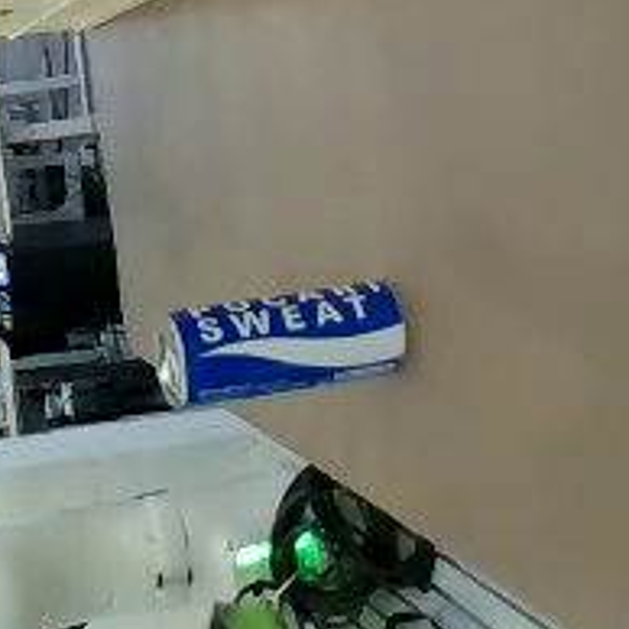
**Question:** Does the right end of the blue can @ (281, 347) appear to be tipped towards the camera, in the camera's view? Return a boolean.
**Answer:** False

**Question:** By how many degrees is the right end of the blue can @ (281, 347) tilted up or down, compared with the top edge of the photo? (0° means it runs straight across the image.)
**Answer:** Up by 12°

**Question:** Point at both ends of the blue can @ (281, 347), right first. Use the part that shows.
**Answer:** (403, 321) and (158, 372)

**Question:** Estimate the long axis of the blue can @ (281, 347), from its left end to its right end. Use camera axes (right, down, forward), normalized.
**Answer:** (0.95, -0.19, 0.26)

